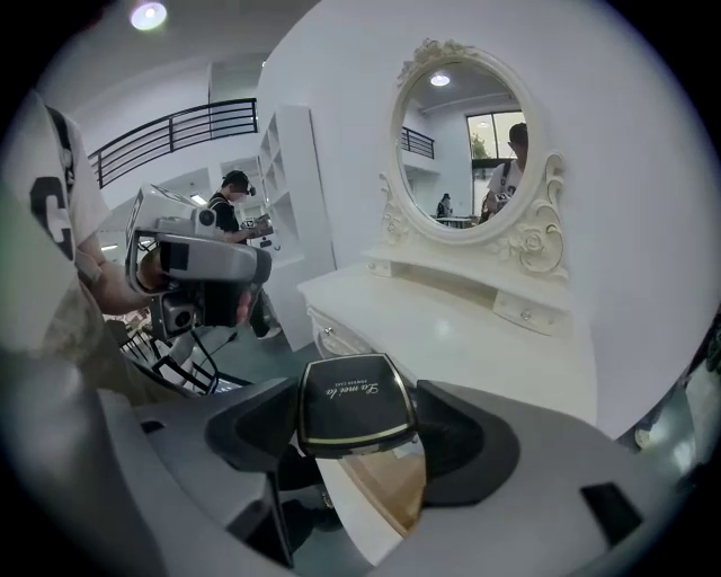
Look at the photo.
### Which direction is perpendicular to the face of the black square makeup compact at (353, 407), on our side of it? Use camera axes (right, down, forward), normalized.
x=-0.06, y=-0.86, z=-0.50

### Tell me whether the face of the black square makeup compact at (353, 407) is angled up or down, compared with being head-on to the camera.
Up

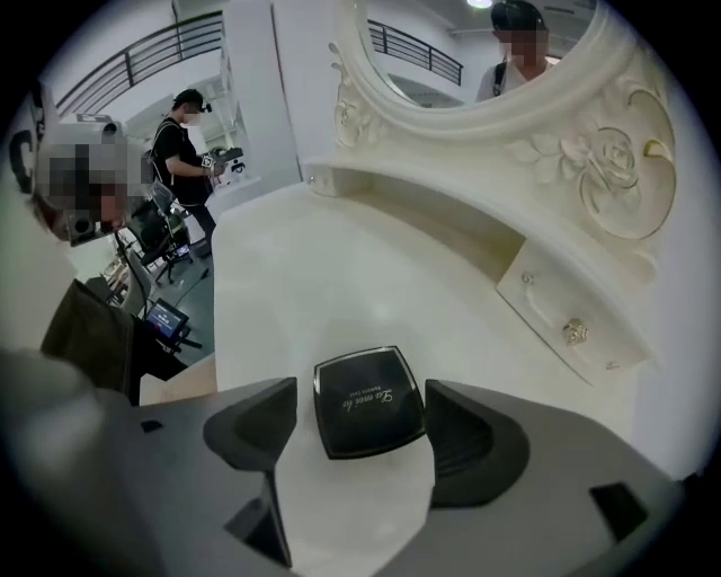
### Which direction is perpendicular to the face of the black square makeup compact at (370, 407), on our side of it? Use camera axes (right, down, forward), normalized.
x=-0.06, y=-0.66, z=-0.75

